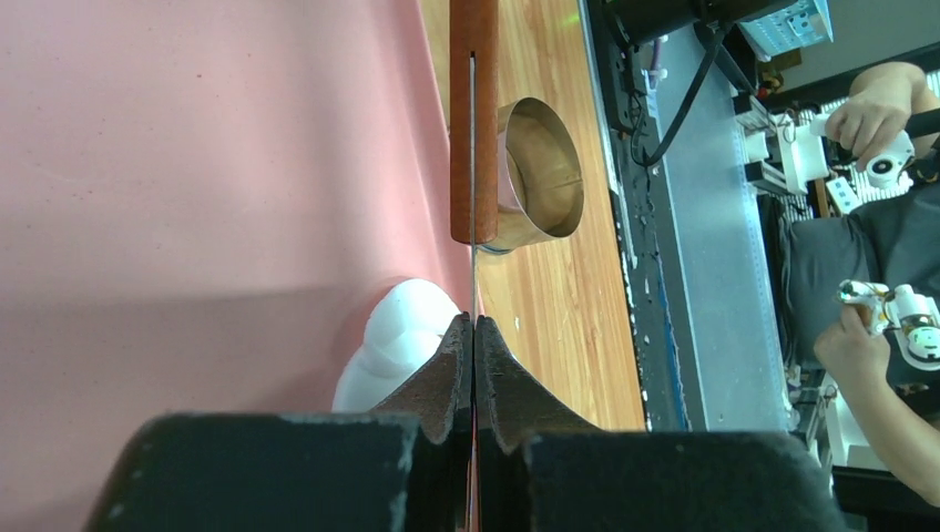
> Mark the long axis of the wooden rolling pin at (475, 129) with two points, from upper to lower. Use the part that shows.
(479, 0) and (471, 244)
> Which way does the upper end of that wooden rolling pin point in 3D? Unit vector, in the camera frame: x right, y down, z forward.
x=0.03, y=-0.99, z=-0.13
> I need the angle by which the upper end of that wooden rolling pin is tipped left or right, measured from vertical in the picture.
right by 2°
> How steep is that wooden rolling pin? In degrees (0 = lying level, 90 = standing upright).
14°
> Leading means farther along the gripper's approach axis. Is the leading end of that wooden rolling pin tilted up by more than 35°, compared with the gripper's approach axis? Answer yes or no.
yes
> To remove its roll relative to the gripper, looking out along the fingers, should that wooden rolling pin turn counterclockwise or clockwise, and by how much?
turn it counterclockwise by 1°
